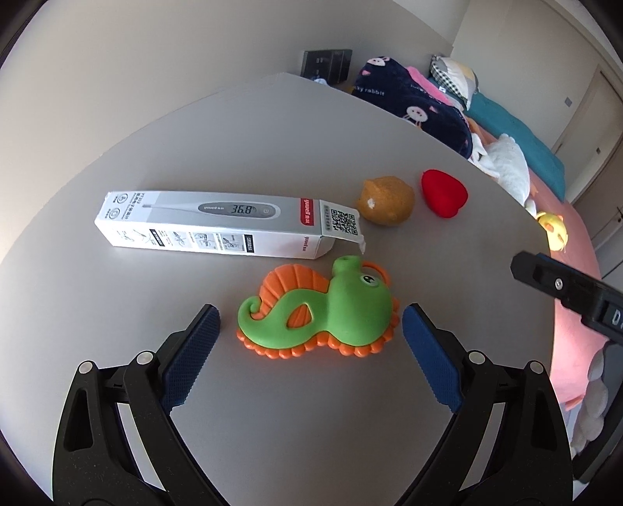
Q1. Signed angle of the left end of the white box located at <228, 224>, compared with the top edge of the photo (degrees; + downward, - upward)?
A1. -3

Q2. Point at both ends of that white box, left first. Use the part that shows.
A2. <95, 219> and <365, 233>

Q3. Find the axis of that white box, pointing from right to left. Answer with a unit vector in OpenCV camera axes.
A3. x=-0.99, y=-0.06, z=-0.14

